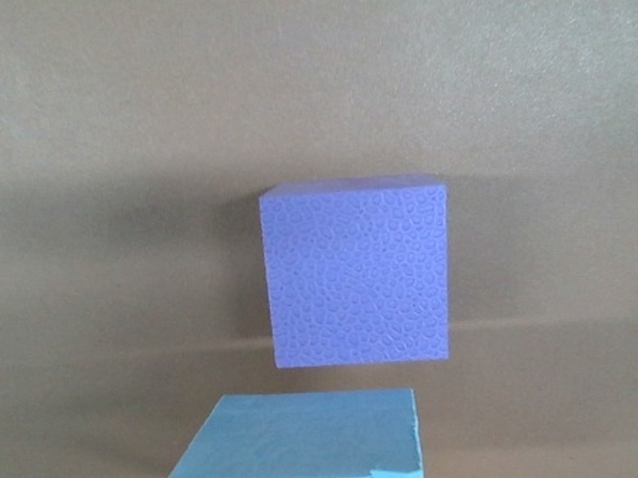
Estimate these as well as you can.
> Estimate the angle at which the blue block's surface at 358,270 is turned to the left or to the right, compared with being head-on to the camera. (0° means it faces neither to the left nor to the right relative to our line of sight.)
To the left by 2 degrees.
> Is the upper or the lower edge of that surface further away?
The lower edge.
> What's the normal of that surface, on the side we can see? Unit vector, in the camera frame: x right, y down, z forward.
(-0.10, 0.17, -0.98)
